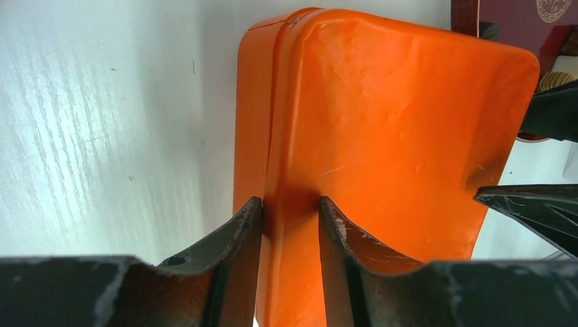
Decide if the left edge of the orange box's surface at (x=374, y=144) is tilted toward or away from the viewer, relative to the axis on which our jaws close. Toward
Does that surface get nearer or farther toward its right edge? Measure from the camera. Farther
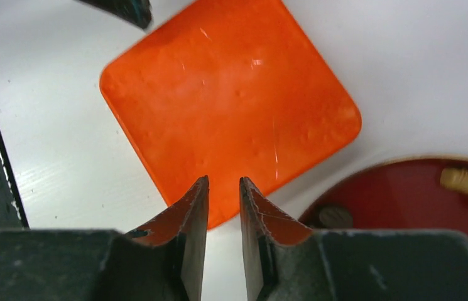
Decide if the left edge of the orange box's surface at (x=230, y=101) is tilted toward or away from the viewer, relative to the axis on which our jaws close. Away
